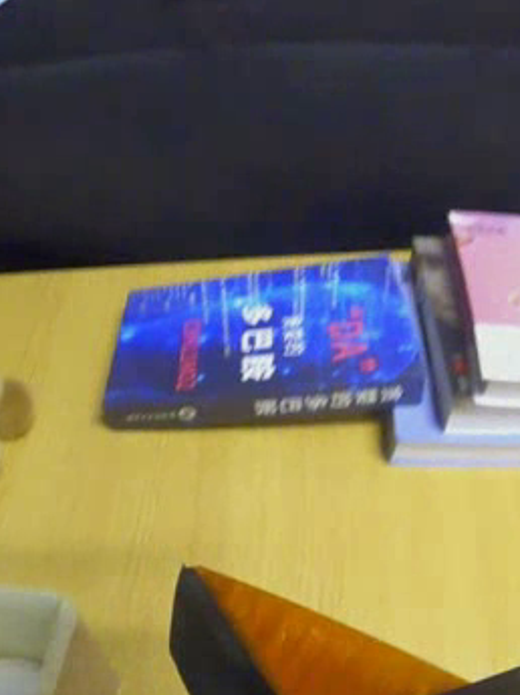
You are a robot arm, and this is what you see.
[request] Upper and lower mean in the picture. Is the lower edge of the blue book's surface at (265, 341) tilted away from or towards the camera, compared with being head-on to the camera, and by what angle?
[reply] towards the camera by 47 degrees
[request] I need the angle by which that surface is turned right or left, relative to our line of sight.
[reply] left by 12 degrees
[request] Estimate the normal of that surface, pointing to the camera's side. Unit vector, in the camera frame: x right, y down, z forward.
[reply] [-0.15, -0.71, -0.68]
